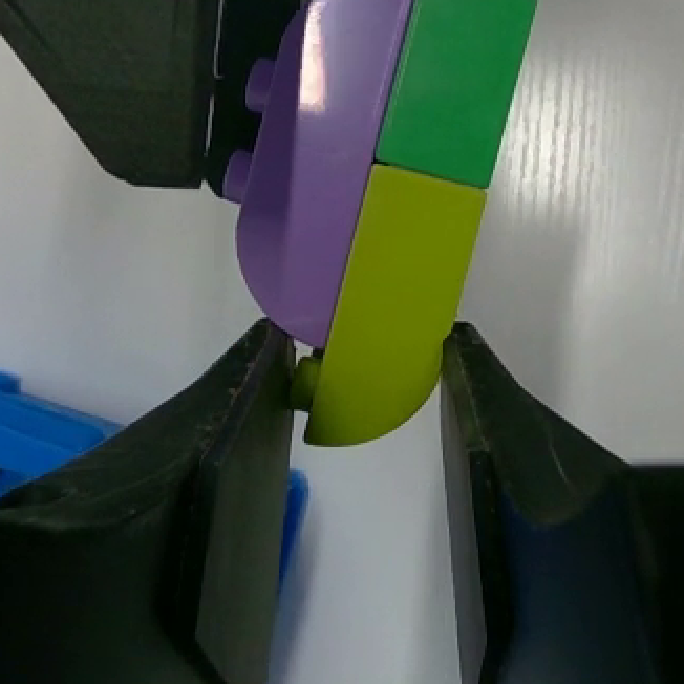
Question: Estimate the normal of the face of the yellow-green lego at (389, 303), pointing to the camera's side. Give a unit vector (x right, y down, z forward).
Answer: x=-0.04, y=0.23, z=-0.97

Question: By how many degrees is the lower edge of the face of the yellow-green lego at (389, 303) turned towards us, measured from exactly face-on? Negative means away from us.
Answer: -10

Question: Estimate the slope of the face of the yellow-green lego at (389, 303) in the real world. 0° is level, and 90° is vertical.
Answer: 18 degrees

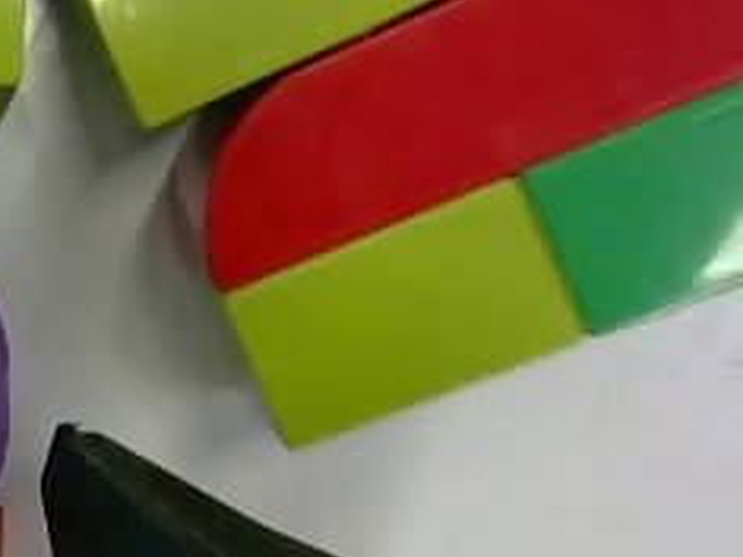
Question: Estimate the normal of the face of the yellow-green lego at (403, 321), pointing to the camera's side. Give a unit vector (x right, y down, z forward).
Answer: x=0.25, y=0.13, z=-0.96

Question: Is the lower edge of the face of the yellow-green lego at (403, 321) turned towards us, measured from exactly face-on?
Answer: No

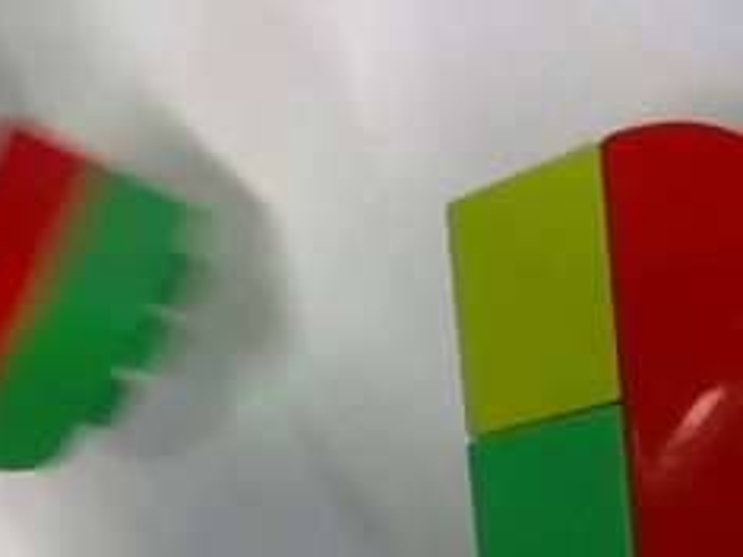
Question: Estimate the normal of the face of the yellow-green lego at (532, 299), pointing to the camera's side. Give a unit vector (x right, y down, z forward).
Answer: x=-0.56, y=-0.13, z=-0.82

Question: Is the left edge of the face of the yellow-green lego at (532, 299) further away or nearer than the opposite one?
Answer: Further away

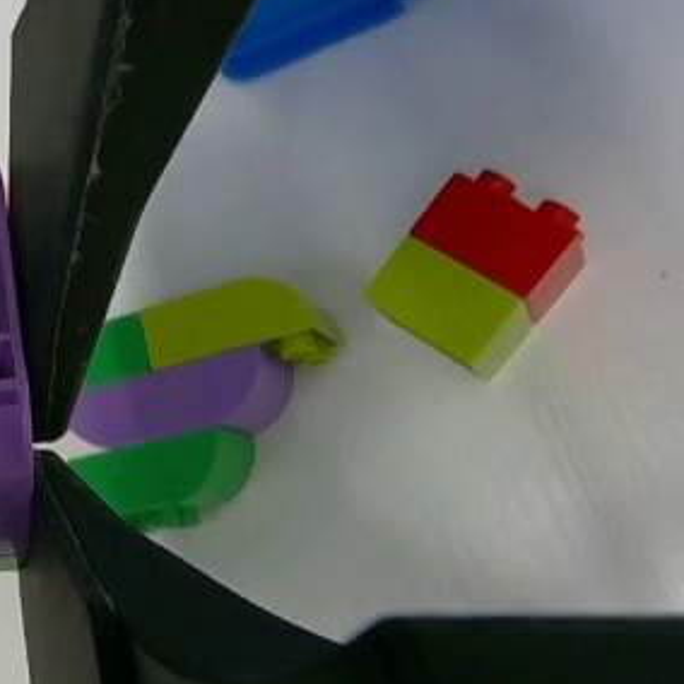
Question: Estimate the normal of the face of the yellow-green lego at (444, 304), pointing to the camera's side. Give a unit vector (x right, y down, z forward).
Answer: x=-0.22, y=-0.14, z=-0.97

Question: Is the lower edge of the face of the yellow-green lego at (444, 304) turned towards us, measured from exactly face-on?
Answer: Yes

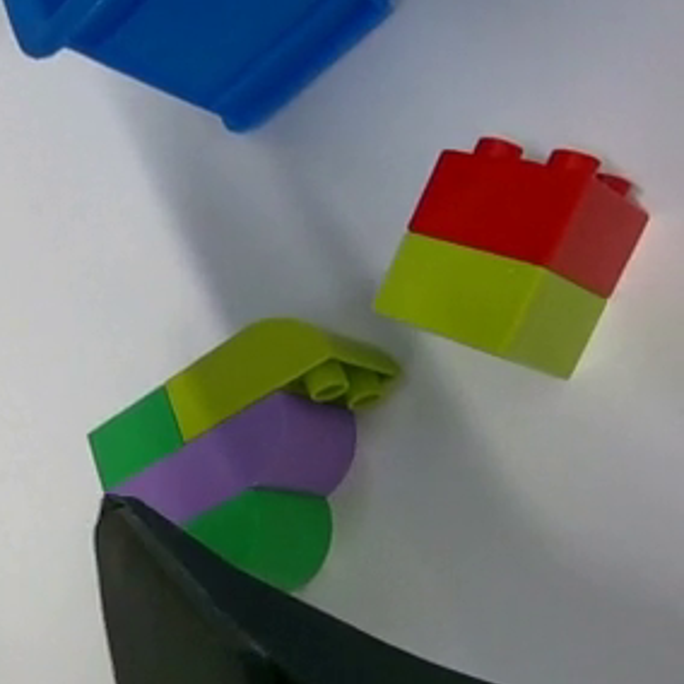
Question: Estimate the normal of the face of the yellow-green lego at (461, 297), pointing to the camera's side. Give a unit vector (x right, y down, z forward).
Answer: x=-0.50, y=-0.16, z=-0.85

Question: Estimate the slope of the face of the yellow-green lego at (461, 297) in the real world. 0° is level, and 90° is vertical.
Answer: 2 degrees

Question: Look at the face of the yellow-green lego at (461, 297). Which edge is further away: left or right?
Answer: Left

